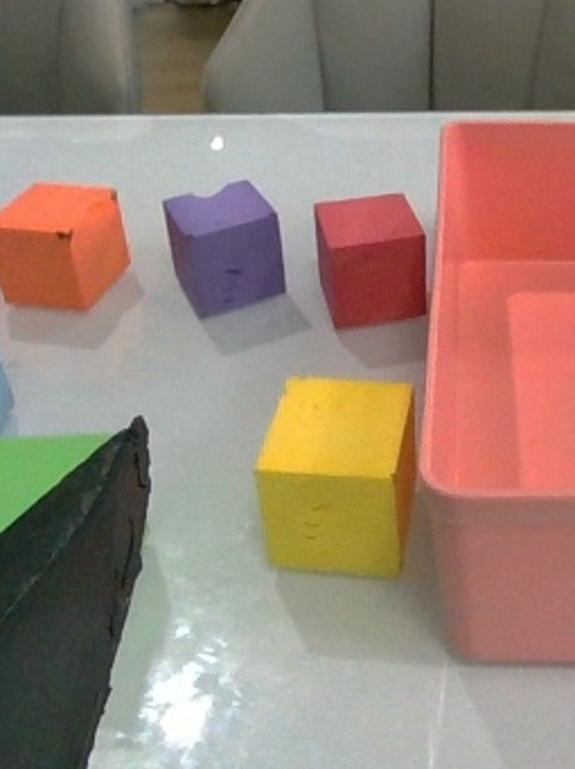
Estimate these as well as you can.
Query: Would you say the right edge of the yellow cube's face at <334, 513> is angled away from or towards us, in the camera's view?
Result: Towards us
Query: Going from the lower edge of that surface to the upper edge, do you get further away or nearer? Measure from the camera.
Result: Nearer
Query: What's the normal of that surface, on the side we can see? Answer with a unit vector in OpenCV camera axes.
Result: x=-0.22, y=0.66, z=-0.72
